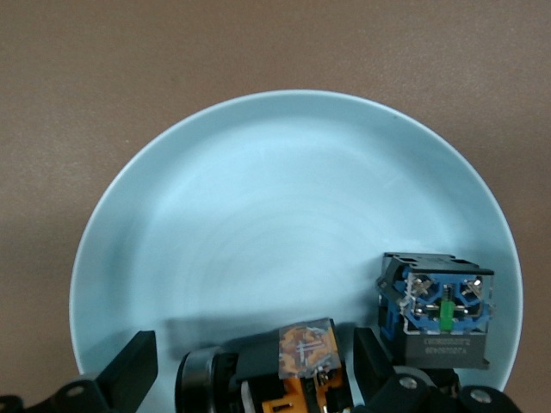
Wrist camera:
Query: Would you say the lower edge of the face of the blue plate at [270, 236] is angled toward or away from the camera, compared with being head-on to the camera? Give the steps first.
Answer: Normal (right, down, forward): (0.00, 0.13, -0.99)
Result: away
